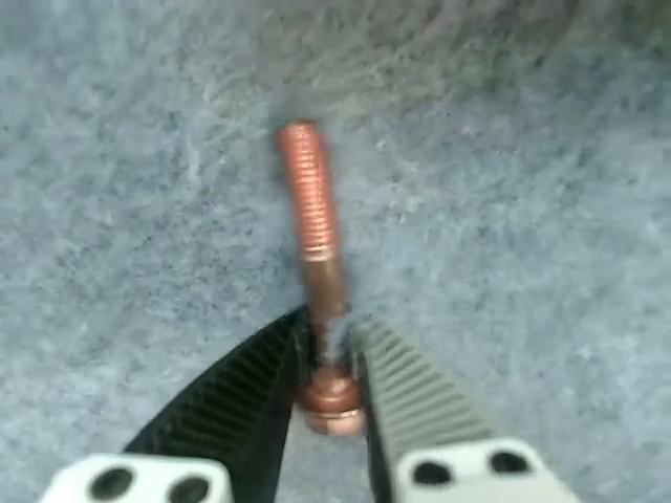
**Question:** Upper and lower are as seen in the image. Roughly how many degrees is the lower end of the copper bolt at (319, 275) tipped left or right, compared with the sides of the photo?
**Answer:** 5° right

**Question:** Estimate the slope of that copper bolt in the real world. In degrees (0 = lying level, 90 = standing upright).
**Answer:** 2°

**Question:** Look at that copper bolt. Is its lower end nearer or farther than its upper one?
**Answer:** Farther

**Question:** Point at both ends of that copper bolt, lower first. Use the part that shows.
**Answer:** (334, 435) and (305, 120)

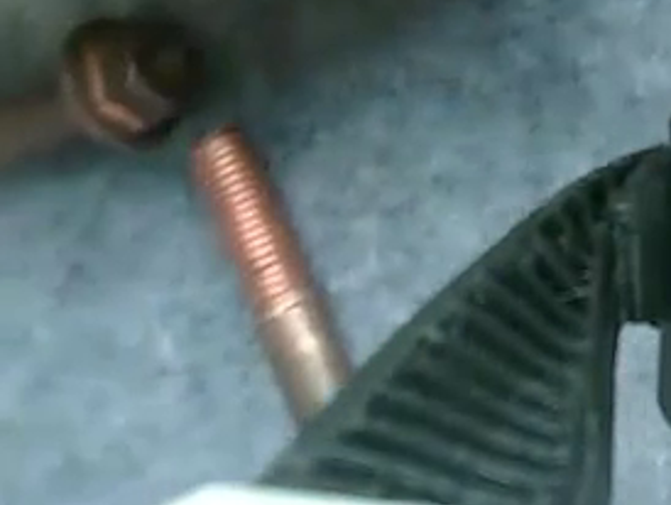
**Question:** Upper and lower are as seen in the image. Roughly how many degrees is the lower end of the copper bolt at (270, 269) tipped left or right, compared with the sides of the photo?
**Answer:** 26° right

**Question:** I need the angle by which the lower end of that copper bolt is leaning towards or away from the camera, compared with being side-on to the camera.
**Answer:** 7° towards

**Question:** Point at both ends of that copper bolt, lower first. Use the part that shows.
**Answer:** (334, 404) and (205, 134)

